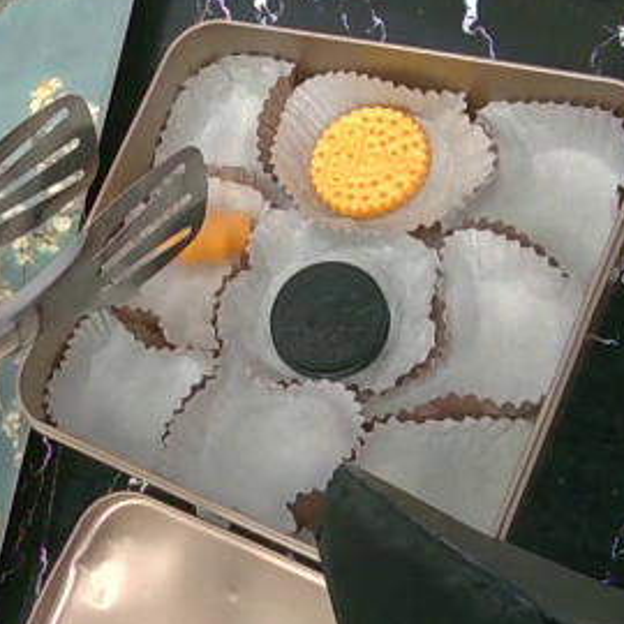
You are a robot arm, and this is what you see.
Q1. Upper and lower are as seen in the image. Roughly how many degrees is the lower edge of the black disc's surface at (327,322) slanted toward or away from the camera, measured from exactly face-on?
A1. 18° toward the camera.

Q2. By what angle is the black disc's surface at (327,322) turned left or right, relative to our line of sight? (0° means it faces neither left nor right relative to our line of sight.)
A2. 10° left.

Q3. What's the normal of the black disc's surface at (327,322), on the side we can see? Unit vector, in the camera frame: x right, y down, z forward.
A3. (-0.18, -0.31, -0.93)

